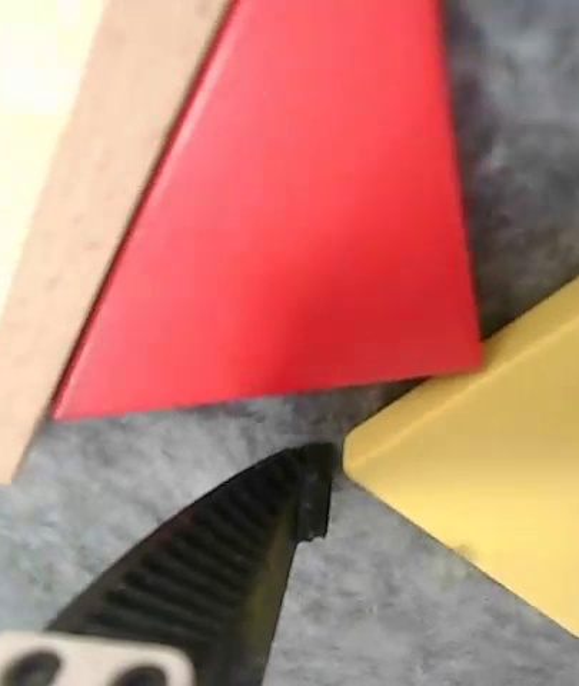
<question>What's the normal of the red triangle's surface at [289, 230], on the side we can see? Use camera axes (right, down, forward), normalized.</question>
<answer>x=-0.13, y=0.61, z=-0.78</answer>
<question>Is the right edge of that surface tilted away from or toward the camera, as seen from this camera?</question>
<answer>Toward.</answer>
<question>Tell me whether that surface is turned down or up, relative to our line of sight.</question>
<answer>Down.</answer>
